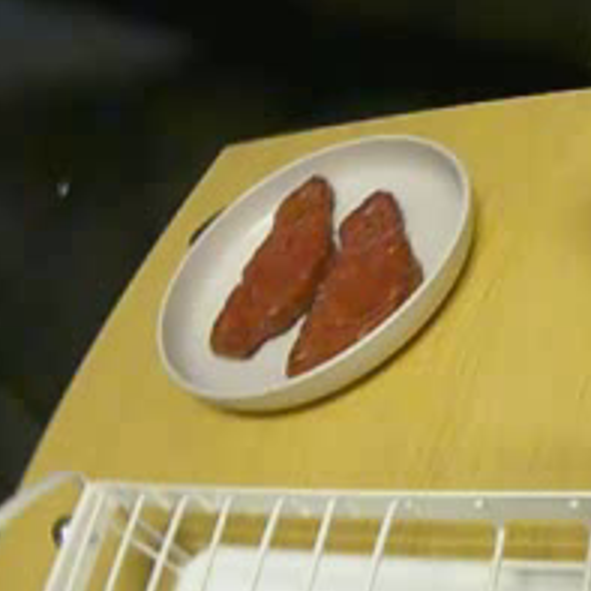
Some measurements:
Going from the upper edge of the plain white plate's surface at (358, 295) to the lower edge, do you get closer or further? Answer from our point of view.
closer
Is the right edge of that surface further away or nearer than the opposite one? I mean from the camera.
nearer
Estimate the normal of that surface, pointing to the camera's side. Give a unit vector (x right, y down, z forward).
[-0.51, -0.62, -0.60]
